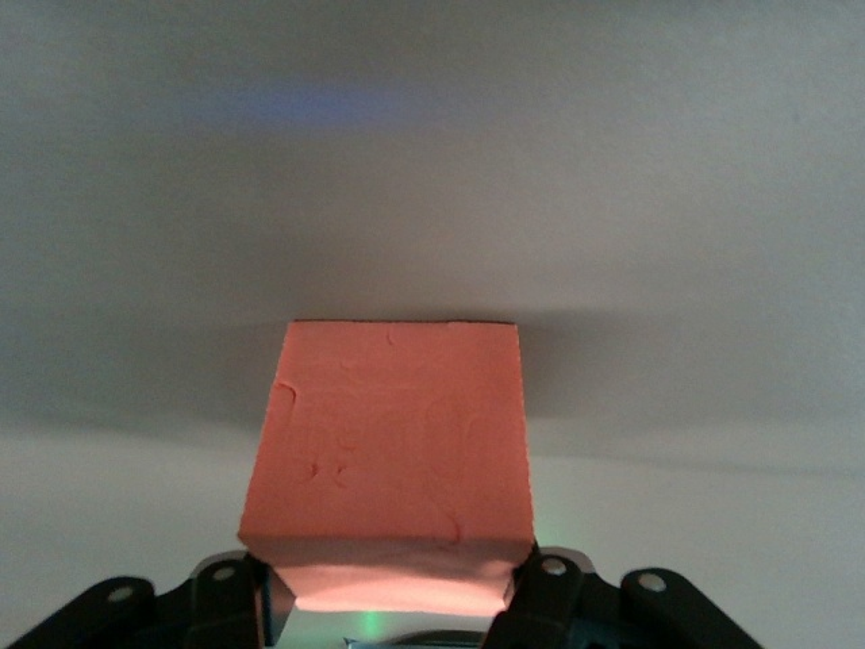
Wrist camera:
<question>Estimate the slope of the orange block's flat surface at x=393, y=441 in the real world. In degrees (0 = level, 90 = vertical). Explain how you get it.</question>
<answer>Normal (right, down, forward): (-0.01, -0.60, -0.80)
Up: (-0.05, 0.73, -0.69)
Result: 84°</answer>
